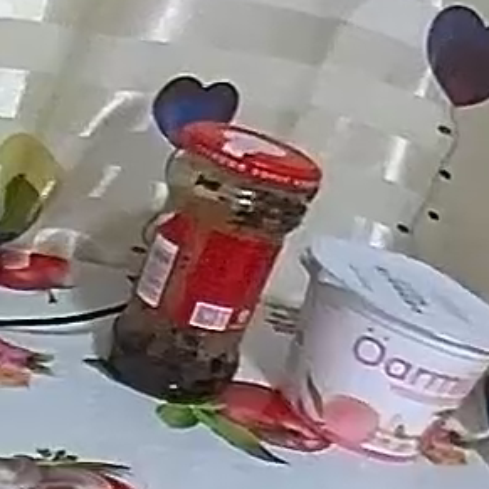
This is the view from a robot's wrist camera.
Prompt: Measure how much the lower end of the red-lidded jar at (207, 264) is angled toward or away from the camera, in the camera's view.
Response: Away by 20°

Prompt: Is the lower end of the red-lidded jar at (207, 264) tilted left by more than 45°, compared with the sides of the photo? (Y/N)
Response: N

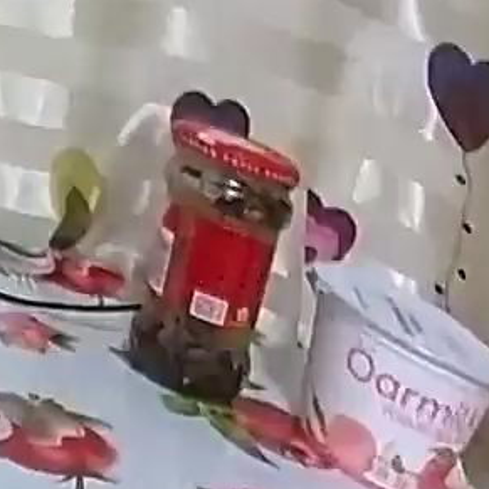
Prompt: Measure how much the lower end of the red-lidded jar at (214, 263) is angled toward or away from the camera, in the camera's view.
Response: Away by 14°

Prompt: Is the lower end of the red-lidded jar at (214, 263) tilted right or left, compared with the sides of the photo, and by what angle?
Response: Left by 12°

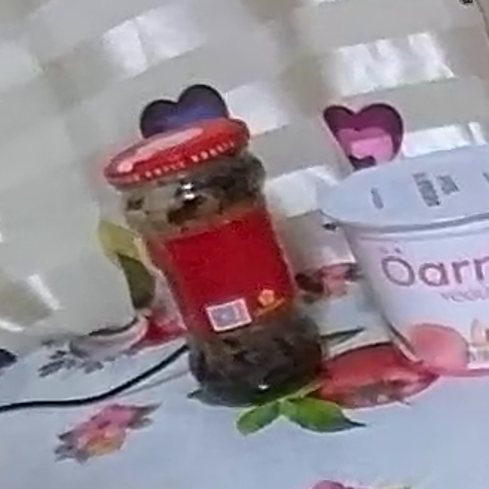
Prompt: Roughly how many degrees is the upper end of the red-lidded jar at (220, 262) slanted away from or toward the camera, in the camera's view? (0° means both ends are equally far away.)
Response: Toward by 19°

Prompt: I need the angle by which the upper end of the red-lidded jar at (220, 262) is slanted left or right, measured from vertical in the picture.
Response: Left by 20°

